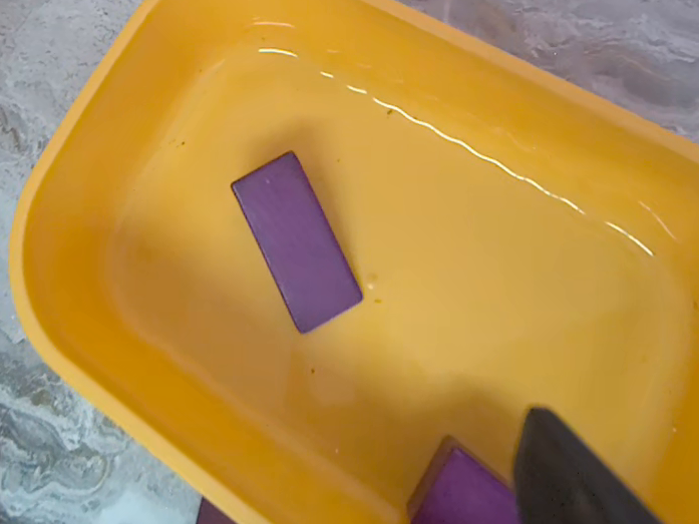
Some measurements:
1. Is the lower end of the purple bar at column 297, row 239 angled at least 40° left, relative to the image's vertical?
No.
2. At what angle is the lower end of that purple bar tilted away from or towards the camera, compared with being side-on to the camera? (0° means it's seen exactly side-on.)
Away from the camera by 4°.
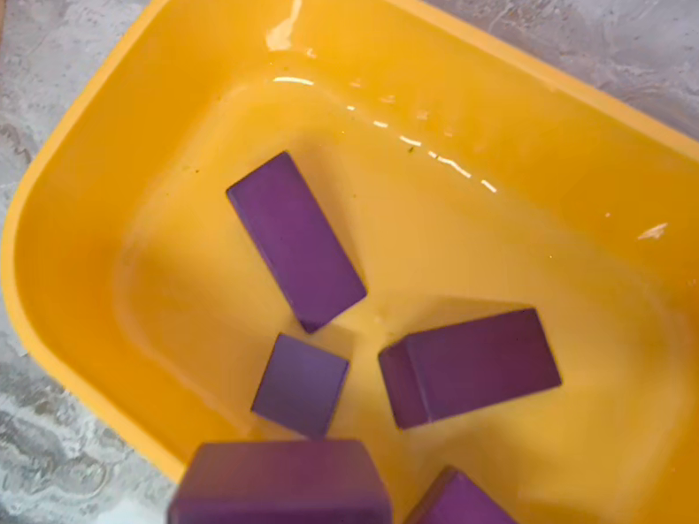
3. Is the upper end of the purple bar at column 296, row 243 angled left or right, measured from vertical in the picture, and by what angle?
Left by 29°.
